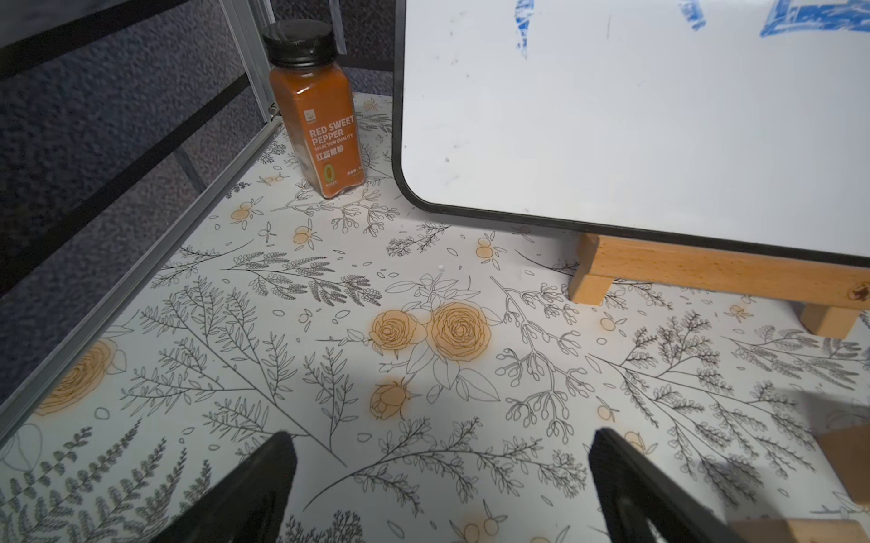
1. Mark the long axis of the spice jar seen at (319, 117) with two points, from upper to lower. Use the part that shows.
(293, 19) and (340, 195)
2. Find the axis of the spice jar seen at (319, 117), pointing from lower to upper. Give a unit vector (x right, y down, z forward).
x=0.00, y=-0.65, z=-0.76
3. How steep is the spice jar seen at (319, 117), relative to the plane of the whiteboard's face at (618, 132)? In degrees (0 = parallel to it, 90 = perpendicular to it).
23 deg
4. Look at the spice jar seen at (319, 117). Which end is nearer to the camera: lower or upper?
the upper end
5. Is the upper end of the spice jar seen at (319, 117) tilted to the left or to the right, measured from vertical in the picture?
to the left
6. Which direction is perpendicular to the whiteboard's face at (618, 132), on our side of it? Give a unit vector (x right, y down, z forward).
x=-0.10, y=0.45, z=-0.89
